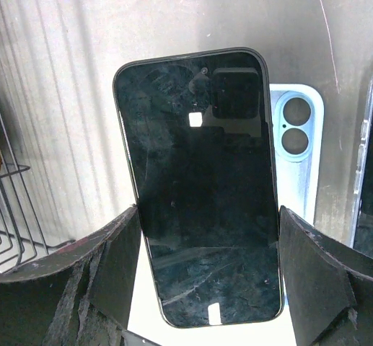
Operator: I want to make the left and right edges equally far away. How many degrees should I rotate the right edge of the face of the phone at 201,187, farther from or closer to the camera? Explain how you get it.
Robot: Normal (right, down, forward): [-0.17, 0.25, -0.95]
Result: turn it 7° farther from the camera
